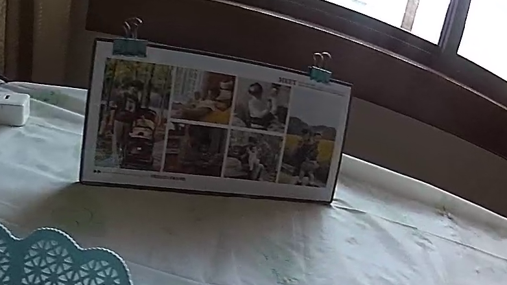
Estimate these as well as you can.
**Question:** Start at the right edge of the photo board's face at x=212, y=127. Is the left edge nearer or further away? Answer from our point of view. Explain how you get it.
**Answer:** Normal (right, down, forward): (0.39, 0.15, -0.91)
Result: nearer

